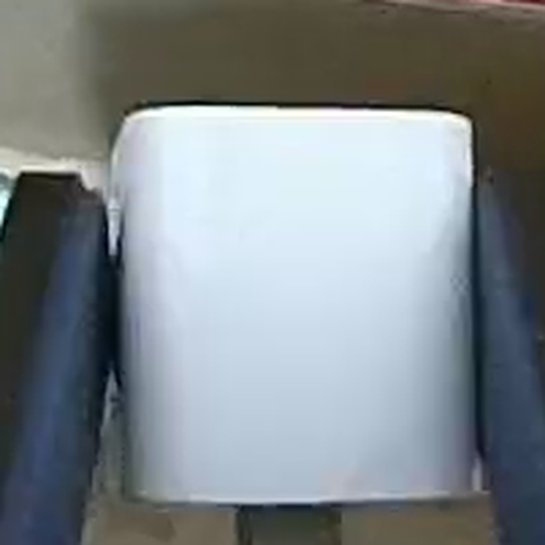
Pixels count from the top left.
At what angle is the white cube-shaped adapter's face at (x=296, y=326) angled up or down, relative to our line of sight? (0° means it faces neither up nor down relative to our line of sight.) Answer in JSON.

{"direction": "down", "degrees": 4}

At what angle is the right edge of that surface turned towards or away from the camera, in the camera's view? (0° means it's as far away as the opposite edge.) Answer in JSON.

{"direction": "away", "degrees": 1}

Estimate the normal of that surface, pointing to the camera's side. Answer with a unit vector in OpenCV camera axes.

(0.01, 0.03, -1.00)

